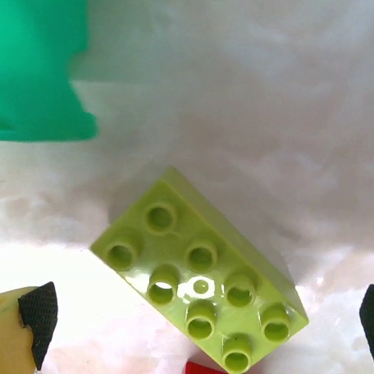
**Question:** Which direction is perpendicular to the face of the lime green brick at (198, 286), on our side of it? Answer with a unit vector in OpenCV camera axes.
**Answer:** x=-0.10, y=0.25, z=-0.96

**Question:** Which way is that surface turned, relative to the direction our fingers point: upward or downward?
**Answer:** up

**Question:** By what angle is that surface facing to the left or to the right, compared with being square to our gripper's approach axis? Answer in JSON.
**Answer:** {"direction": "left", "degrees": 3}

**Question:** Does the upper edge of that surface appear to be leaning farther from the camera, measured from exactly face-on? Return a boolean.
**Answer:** false

